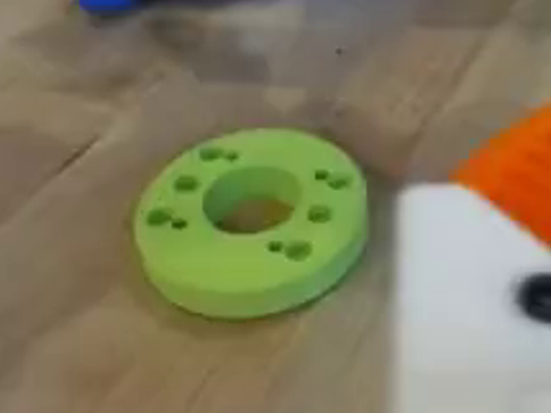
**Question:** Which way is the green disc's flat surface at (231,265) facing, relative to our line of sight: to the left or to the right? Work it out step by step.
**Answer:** Normal (right, down, forward): (-0.12, -0.70, -0.70)
Result: To the left

